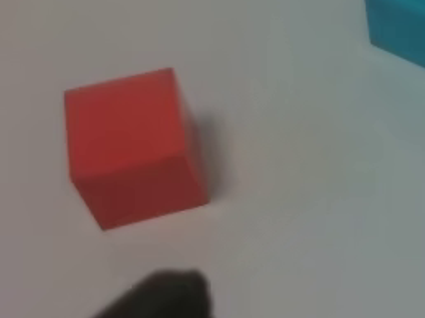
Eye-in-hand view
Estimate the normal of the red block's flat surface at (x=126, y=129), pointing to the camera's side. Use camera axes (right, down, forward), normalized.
x=-0.17, y=-0.53, z=-0.83

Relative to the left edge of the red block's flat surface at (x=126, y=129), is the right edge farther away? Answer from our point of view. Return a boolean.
false

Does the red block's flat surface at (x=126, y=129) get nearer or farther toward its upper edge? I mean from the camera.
farther

